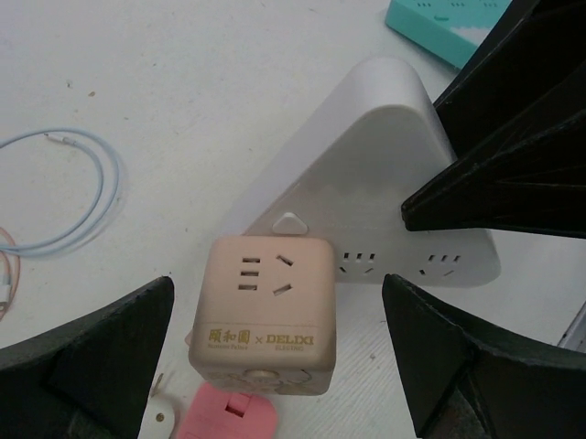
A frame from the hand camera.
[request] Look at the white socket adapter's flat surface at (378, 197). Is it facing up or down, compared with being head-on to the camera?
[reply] Down
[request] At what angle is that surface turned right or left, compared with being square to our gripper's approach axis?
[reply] 0°
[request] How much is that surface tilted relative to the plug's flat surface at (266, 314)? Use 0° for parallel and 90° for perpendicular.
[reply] 85°
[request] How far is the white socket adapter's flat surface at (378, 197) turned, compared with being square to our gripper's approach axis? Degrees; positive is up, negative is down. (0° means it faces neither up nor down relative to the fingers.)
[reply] -2
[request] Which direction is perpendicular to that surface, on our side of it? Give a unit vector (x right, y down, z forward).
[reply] (-0.01, 0.76, -0.65)
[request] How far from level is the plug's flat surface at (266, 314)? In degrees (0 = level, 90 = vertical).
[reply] 16°
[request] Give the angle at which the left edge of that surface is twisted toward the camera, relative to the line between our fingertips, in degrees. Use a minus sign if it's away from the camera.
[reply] -2
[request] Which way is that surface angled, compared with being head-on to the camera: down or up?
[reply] Up
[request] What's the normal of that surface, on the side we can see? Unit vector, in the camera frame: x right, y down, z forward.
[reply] (-0.03, -0.58, -0.82)
